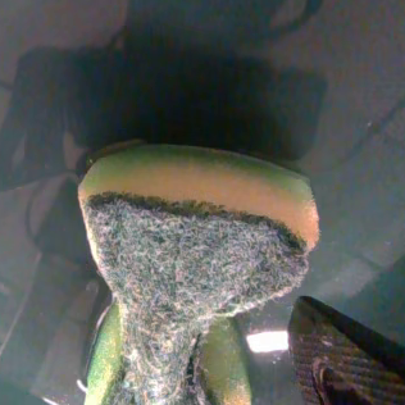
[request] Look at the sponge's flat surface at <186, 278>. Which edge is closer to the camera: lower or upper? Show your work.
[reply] Normal (right, down, forward): x=0.04, y=0.47, z=-0.88
Result: The upper edge.
